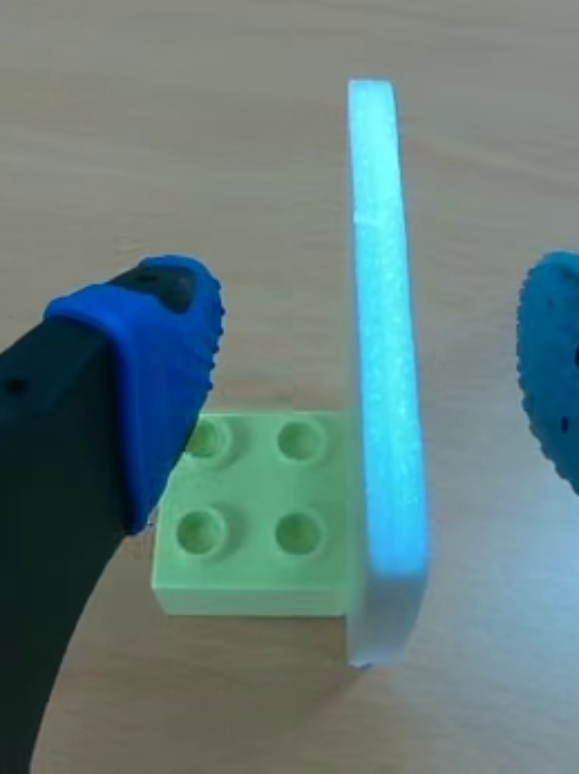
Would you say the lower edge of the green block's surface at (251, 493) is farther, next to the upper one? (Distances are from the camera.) no
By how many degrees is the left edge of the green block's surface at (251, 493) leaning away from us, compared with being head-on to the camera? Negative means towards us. 6
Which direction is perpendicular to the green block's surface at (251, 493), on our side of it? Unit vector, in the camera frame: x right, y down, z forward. (-0.06, -0.40, -0.91)
